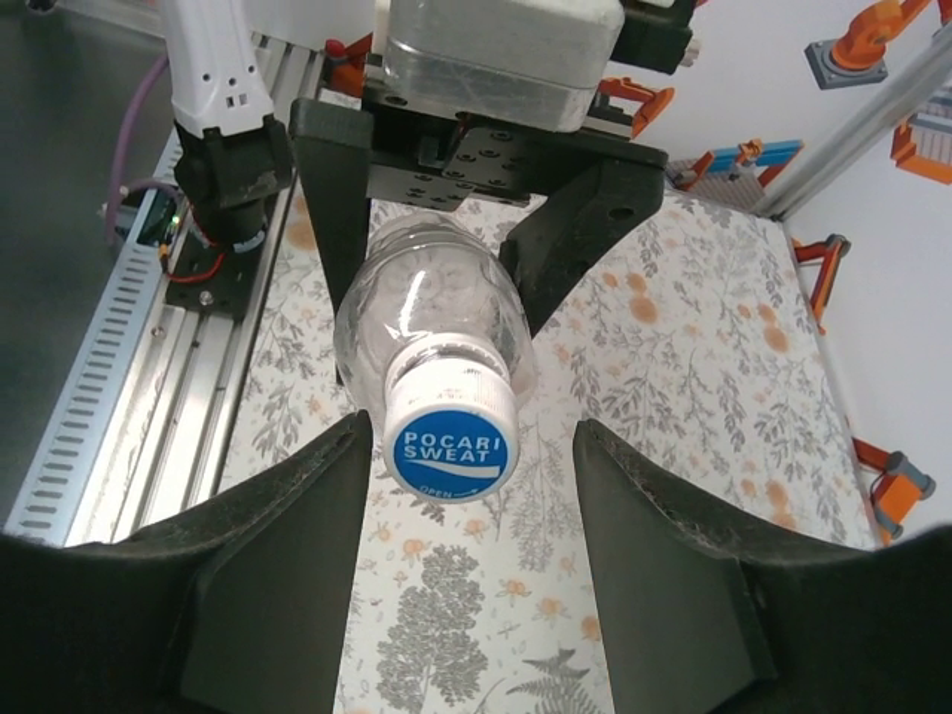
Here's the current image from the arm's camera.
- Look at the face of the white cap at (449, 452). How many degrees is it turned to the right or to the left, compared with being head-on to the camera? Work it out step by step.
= Normal (right, down, forward): [0.03, 0.49, -0.87]
Result: 0 deg.
